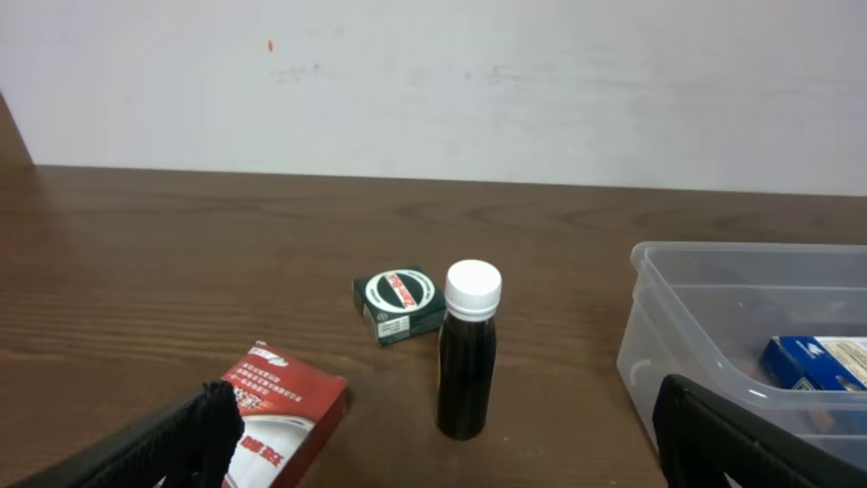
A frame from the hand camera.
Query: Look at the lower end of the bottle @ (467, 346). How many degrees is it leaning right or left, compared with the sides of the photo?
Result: 4° left
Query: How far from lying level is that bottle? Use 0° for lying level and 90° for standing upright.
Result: 83°
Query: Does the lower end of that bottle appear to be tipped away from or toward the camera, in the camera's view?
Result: away from the camera
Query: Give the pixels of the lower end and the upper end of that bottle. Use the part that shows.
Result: (460, 440) and (474, 260)
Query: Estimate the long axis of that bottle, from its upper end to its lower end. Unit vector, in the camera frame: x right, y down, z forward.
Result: (-0.03, 0.91, 0.41)
